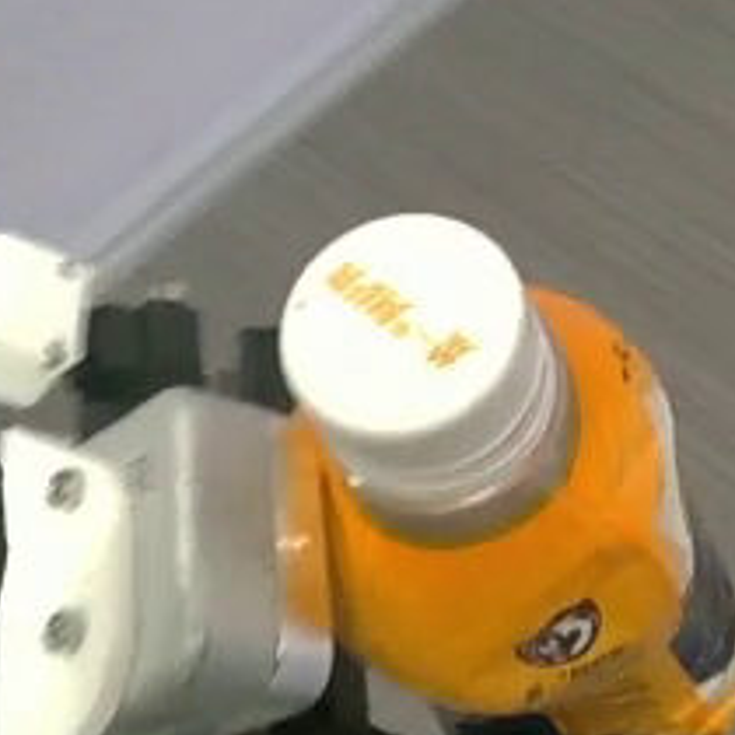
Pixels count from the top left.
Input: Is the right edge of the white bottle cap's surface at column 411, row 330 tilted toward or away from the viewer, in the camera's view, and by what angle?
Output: 17° toward the viewer.
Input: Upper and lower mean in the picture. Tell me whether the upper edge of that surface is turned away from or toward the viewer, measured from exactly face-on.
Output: Away from the viewer.
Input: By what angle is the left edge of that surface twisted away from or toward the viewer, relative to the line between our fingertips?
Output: 15° away from the viewer.
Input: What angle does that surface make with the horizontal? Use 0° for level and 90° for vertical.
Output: 7°.
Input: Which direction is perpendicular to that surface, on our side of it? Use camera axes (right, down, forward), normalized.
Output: x=-0.28, y=-0.44, z=-0.85
